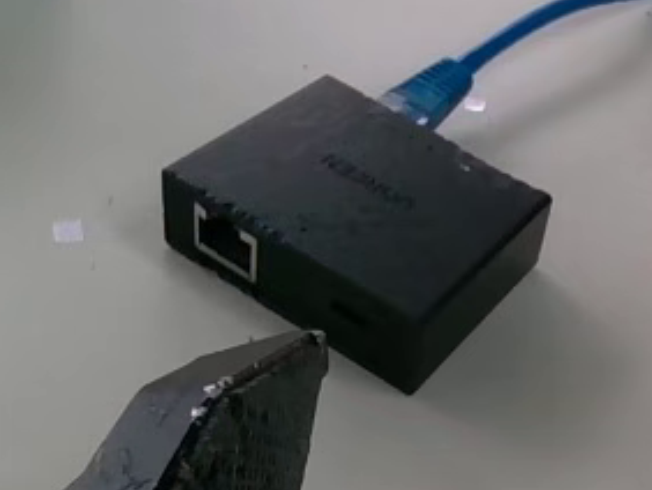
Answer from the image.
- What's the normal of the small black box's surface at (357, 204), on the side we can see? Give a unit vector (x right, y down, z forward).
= x=0.06, y=-0.73, z=-0.68
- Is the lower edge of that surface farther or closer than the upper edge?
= closer
